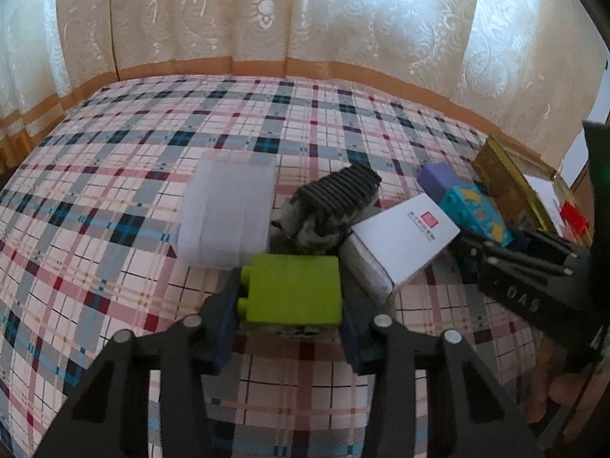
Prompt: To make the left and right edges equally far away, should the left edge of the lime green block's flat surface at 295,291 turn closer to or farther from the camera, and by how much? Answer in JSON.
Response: {"turn": "farther", "degrees": 2}

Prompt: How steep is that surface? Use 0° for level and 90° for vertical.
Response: 5°.

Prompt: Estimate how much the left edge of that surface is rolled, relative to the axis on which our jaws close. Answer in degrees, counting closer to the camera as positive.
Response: 0

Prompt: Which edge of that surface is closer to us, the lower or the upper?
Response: Lower.

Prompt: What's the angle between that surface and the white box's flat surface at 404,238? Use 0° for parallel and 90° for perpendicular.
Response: 7°.

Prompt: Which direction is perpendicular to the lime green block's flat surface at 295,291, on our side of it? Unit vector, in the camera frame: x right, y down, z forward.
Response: [0.07, -0.59, -0.81]

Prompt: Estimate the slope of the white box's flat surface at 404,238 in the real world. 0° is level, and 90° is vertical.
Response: 2°.

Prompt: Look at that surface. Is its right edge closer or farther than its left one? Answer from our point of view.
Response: Farther.

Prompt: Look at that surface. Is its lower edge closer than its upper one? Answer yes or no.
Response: Yes.

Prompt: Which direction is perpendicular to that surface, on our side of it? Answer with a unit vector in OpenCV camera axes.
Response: [0.18, -0.56, -0.81]

